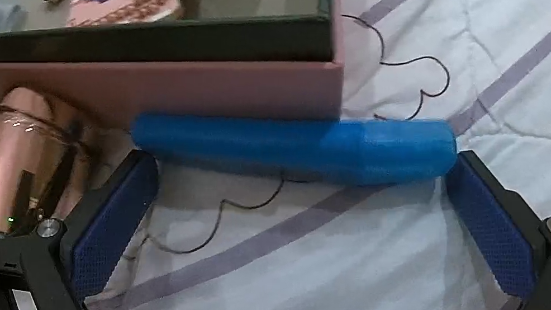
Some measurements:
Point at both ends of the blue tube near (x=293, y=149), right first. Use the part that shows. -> (x=456, y=154) and (x=131, y=130)
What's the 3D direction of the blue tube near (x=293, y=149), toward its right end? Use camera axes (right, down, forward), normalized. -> [0.98, 0.08, -0.17]
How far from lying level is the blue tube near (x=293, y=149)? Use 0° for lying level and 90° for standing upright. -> 0°
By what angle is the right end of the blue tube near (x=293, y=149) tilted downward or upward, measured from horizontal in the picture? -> 4° down
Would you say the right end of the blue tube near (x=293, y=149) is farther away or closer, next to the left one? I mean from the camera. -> Closer
